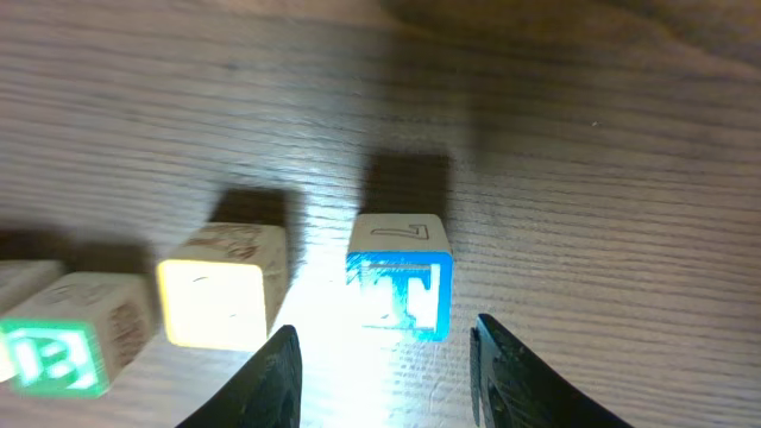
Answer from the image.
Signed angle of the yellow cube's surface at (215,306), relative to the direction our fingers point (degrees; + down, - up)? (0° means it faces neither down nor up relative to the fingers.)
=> -6
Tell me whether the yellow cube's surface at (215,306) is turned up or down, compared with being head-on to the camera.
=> down
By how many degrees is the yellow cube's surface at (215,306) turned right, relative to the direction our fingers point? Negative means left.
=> 0
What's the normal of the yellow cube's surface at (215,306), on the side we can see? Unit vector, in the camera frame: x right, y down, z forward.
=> (0.00, 0.31, -0.95)
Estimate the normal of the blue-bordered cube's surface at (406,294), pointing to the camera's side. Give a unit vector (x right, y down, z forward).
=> (-0.01, 0.28, -0.96)
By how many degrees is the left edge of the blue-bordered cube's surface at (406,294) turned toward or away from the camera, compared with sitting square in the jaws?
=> away from the camera by 1°
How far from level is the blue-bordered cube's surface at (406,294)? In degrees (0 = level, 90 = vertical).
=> 3°
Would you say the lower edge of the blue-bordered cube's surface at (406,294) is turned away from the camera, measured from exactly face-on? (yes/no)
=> yes
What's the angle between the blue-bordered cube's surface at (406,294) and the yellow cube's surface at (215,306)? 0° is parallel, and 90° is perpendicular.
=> 2°
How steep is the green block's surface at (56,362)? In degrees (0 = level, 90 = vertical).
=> 2°
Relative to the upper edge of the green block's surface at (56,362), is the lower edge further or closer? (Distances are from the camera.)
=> further
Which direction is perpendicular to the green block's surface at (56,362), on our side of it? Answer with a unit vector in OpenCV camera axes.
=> (-0.02, 0.29, -0.96)
